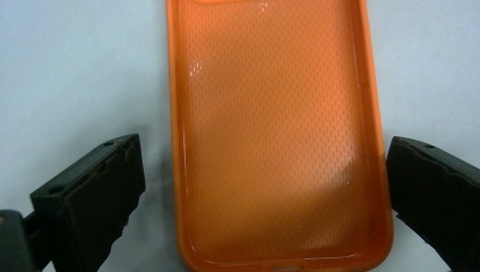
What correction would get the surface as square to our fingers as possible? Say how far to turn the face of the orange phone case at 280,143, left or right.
Turn it 3° right.
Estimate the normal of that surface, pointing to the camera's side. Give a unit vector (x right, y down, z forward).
(-0.04, -0.11, -0.99)
